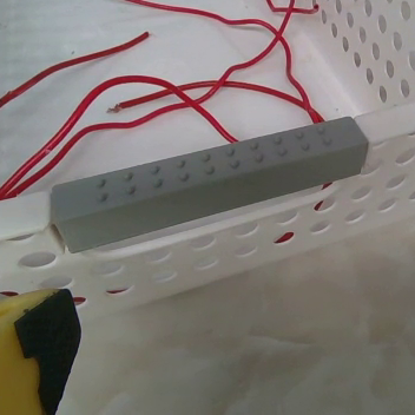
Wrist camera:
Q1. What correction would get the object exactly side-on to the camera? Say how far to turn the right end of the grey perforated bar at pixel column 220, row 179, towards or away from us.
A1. Turn it 7 degrees towards us

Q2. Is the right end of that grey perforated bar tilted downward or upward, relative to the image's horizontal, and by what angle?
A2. 15 degrees upward

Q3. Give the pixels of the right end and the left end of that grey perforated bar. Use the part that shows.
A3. column 367, row 140 and column 54, row 223

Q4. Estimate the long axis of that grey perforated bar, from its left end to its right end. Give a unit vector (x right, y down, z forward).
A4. [0.96, -0.26, 0.07]

